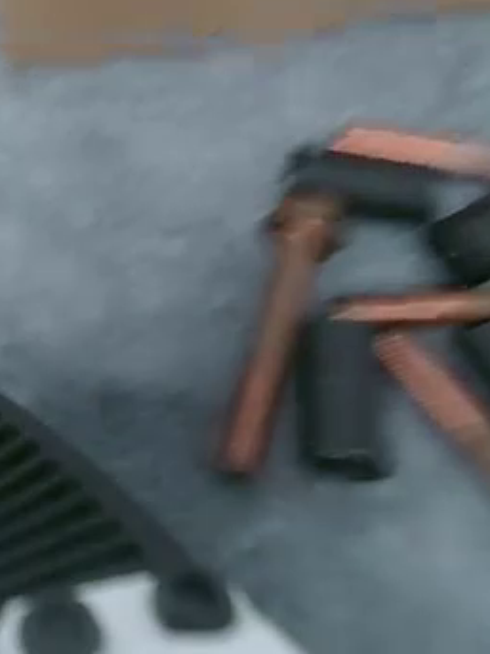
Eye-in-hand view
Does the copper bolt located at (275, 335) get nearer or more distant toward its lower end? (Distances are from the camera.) nearer
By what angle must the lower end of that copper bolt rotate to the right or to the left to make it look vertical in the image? turn it 16 degrees to the right
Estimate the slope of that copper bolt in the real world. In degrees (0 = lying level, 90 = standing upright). 4 degrees
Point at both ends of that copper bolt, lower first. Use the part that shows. (235, 477) and (315, 195)
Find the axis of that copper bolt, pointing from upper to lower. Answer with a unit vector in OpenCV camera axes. x=-0.27, y=0.86, z=-0.43
